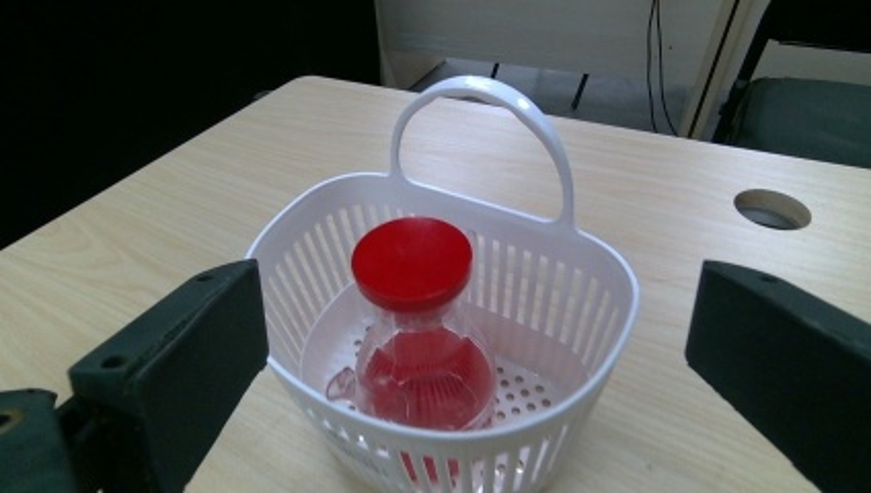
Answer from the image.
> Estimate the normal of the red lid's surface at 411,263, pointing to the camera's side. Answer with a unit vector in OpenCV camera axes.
[-0.05, -0.74, -0.67]
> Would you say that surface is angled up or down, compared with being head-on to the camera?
up
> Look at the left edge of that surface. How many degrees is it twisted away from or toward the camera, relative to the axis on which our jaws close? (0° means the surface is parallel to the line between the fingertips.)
away from the camera by 3 degrees
